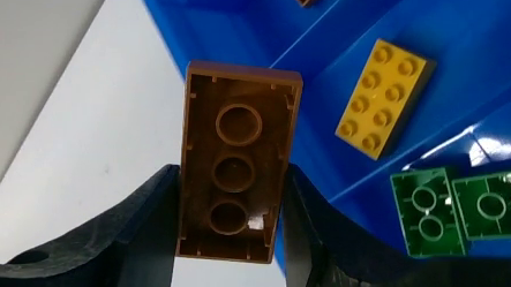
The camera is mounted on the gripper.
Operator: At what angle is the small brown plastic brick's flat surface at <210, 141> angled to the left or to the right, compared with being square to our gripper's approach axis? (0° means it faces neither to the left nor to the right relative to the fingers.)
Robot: 2° to the left.
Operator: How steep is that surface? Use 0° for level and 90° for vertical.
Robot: 42°.
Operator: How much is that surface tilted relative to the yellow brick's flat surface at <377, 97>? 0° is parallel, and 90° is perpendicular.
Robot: 42°.
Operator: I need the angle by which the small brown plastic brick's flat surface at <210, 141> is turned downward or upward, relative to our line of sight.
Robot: 25° downward.
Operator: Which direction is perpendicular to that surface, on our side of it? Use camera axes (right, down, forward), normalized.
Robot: [-0.02, 0.42, -0.91]
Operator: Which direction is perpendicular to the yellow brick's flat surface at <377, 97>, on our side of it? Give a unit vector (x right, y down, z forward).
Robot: [-0.64, 0.11, -0.76]
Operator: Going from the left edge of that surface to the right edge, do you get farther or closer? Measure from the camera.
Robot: Closer.
